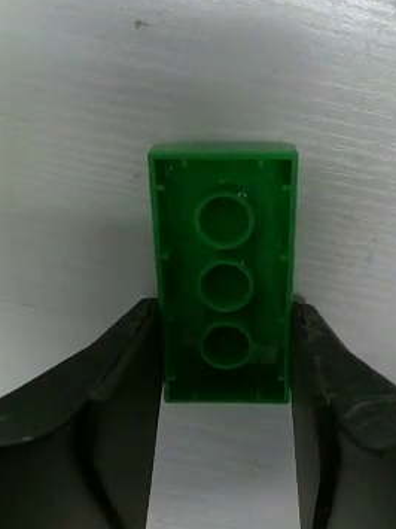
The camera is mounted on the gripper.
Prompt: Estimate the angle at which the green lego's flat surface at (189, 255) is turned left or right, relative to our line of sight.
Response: 6 degrees left

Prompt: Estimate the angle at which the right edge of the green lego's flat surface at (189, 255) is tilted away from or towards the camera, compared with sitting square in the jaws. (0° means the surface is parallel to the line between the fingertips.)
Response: 0 degrees

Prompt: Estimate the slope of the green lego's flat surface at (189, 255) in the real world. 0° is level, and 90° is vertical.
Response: 2 degrees

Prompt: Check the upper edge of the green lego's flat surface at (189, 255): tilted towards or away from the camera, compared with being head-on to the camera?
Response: towards the camera

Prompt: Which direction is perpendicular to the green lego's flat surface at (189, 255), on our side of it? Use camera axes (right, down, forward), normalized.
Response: x=-0.09, y=0.37, z=-0.92

